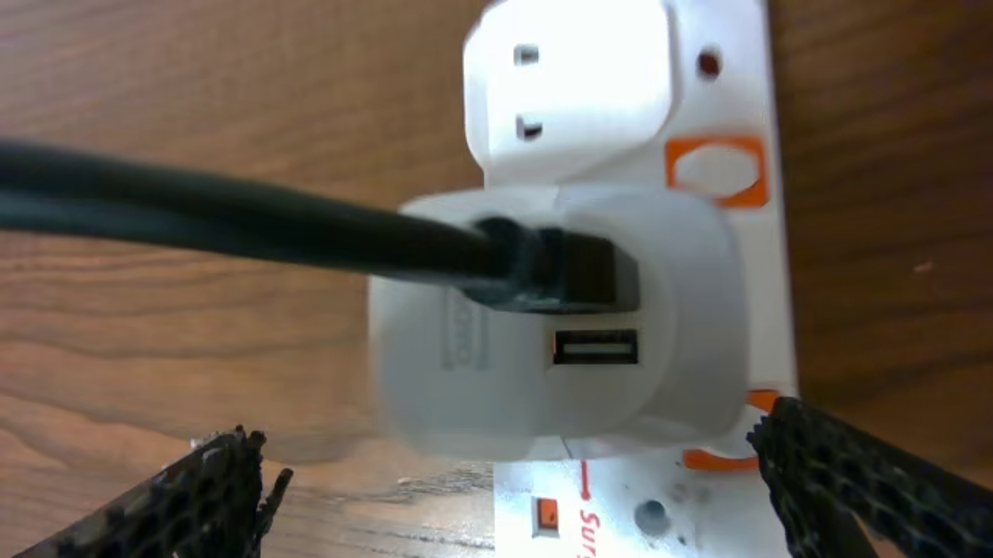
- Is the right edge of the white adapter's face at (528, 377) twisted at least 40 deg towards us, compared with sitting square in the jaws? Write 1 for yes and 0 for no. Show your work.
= Normal (right, down, forward): x=-0.32, y=0.00, z=-0.95
Line between the fingertips: x=1.00, y=0.01, z=0.00
Result: 0
